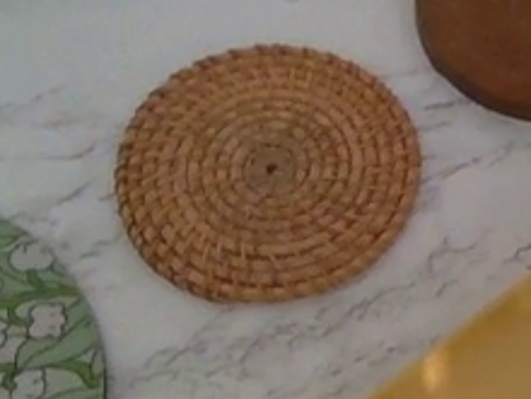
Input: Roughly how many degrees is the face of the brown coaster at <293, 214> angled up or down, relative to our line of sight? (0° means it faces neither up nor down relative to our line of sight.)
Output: 27 degrees up
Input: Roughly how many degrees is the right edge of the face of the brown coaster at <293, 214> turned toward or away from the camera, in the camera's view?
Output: 8 degrees toward
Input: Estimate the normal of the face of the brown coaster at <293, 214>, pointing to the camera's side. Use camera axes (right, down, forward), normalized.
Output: [-0.15, -0.47, -0.87]
